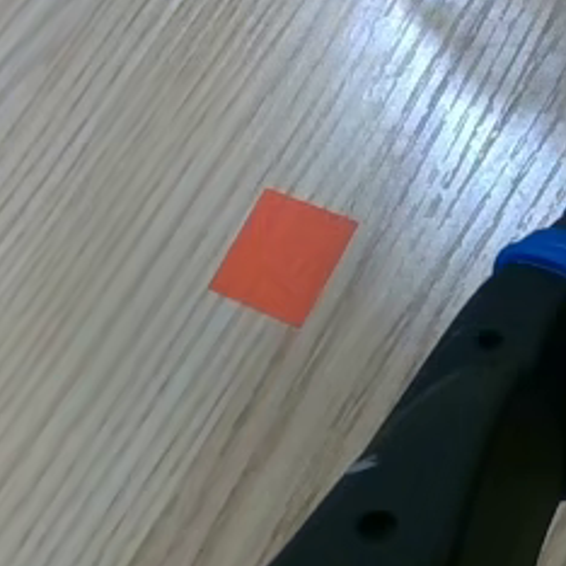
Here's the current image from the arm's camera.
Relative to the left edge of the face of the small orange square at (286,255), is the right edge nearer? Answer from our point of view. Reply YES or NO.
YES
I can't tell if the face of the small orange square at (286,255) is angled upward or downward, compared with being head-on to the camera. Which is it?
upward
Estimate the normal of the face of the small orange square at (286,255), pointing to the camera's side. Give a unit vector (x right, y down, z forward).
(-0.46, -0.27, -0.84)
